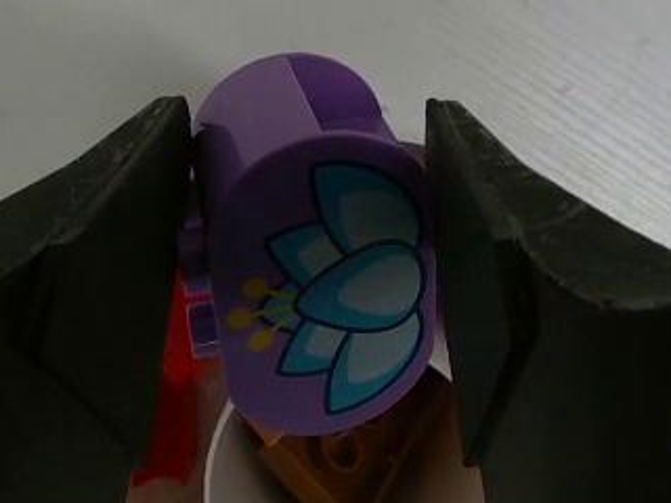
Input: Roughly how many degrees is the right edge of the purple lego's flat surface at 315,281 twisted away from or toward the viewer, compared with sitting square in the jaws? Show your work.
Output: Normal (right, down, forward): [0.20, 0.52, -0.83]
Line between the fingertips: [1.00, -0.01, -0.01]
Result: 12° away from the viewer
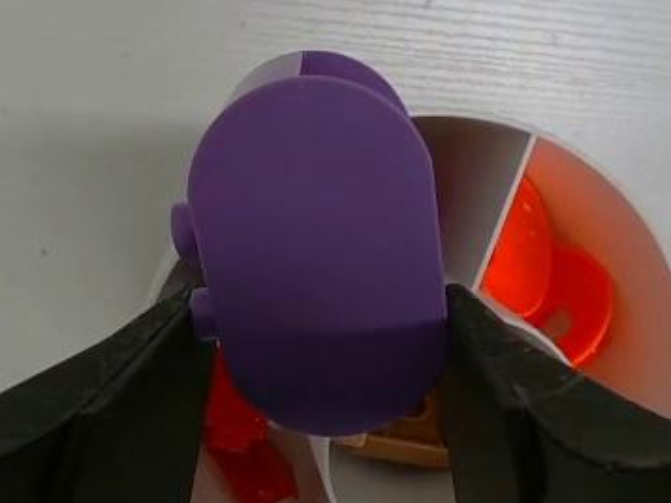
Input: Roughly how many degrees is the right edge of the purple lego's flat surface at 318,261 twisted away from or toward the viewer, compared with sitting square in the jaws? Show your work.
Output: Normal (right, down, forward): [0.00, 0.30, -0.96]
Line between the fingertips: [1.00, -0.01, -0.02]
Result: 1° away from the viewer
